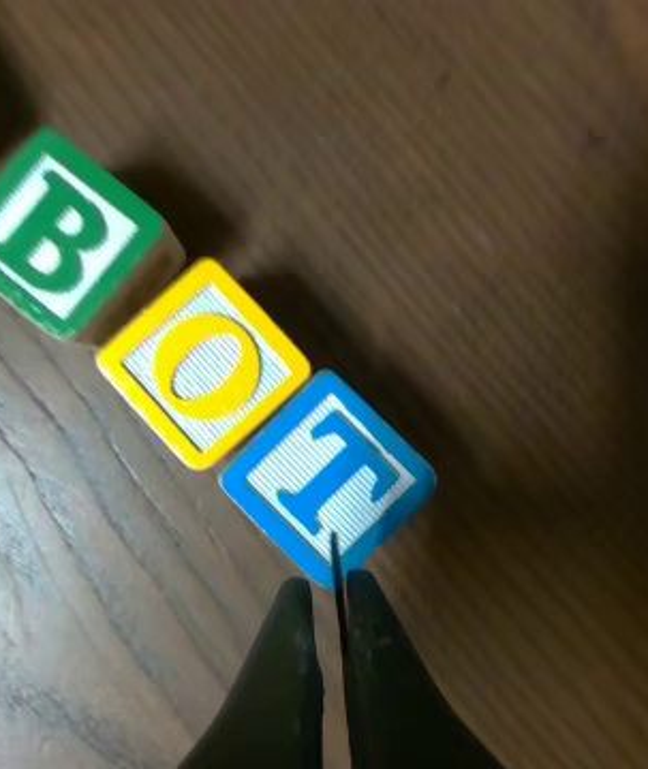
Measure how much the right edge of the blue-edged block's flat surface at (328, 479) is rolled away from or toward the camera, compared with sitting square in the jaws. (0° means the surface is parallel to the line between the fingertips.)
toward by 1°
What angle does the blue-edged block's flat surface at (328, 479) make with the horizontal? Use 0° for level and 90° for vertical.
9°
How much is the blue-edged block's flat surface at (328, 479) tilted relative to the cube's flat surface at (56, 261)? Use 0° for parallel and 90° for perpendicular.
9°
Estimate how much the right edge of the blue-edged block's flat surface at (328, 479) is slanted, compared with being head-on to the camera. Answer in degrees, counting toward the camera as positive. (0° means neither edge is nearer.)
0
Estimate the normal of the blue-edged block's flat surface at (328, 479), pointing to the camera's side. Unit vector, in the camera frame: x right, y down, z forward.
[0.00, -0.18, -0.98]
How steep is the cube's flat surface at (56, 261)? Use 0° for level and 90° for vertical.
0°
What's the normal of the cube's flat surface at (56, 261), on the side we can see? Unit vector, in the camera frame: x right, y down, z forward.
[0.05, -0.03, -1.00]
